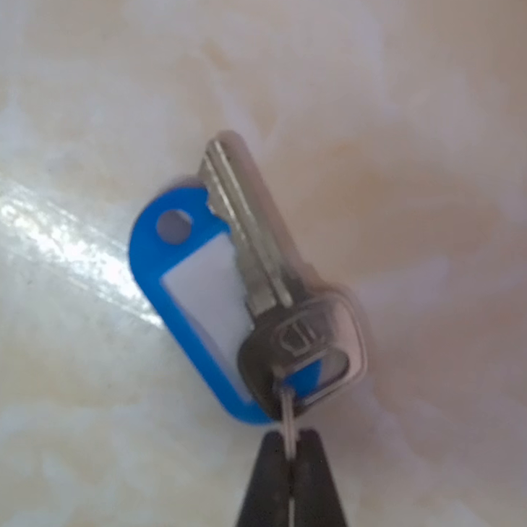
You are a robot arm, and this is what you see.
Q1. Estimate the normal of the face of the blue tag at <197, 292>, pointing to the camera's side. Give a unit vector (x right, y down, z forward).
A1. (-0.03, 0.34, -0.94)

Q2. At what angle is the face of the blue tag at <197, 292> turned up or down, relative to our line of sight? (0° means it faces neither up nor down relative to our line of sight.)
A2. 23 degrees down

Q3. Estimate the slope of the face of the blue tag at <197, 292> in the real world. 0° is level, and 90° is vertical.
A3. 4 degrees

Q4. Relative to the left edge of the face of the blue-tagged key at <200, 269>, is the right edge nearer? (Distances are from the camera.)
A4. yes

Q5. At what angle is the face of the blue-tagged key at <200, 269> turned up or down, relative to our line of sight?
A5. 19 degrees down

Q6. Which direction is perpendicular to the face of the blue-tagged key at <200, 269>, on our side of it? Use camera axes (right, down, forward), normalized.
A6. (-0.10, 0.31, -0.94)

